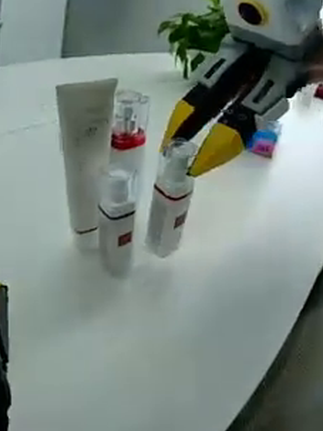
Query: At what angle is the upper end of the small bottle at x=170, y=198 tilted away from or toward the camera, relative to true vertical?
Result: 0 deg
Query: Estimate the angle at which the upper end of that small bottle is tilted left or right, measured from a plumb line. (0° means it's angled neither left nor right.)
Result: 1 deg left
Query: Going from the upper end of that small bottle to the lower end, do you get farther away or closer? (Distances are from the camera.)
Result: farther away
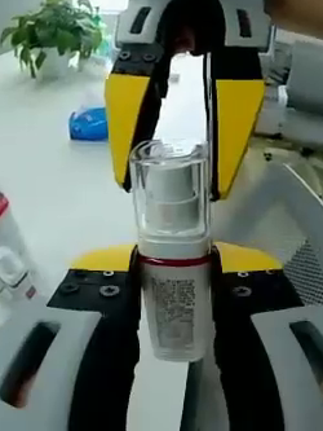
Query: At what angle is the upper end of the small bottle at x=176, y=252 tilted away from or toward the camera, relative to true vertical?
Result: 22 deg away from the camera
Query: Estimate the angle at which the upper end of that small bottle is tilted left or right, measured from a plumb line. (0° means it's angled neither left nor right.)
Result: 11 deg left
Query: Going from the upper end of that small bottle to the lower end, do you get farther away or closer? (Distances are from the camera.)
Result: farther away
